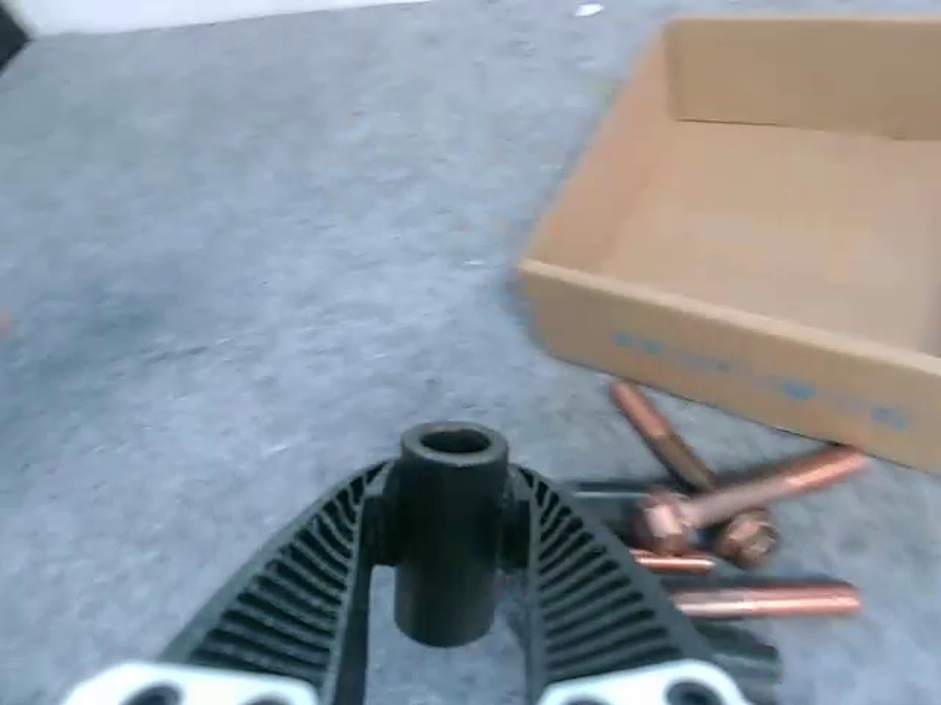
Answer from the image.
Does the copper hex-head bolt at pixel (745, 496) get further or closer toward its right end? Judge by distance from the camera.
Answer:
further
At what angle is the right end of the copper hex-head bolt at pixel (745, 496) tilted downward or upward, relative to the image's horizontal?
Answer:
upward by 19 degrees
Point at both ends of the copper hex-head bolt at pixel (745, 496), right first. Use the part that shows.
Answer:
(864, 454) and (637, 533)
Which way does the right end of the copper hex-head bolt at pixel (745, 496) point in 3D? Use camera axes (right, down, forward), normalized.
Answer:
(0.93, -0.21, 0.29)
